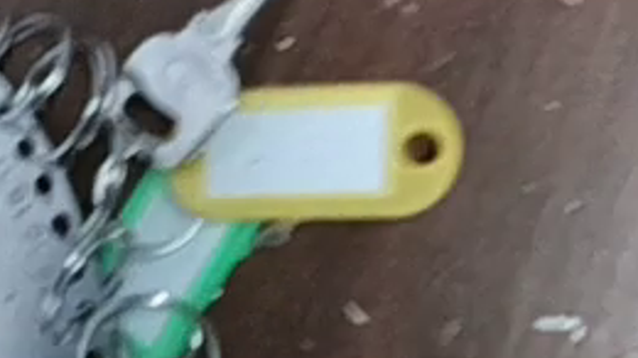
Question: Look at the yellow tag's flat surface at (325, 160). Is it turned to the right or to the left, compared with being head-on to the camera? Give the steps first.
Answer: Normal (right, down, forward): x=-0.15, y=-0.15, z=-0.98
Result: To the left.

